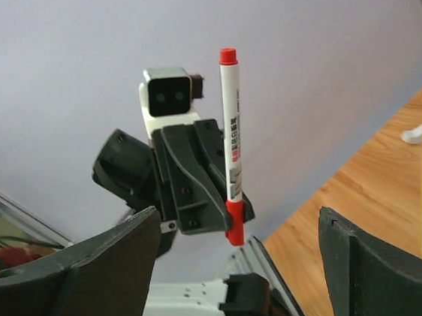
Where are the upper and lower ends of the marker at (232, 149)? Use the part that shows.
(228, 48) and (237, 245)
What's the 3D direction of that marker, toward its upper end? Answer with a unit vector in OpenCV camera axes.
x=-0.08, y=-0.88, z=-0.47
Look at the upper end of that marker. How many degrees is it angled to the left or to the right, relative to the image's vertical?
3° to the left.
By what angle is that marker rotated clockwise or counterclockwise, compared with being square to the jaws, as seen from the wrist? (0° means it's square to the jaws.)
1° counterclockwise.
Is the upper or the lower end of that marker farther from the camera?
The lower end.
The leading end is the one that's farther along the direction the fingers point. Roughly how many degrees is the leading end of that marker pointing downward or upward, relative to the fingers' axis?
71° upward.
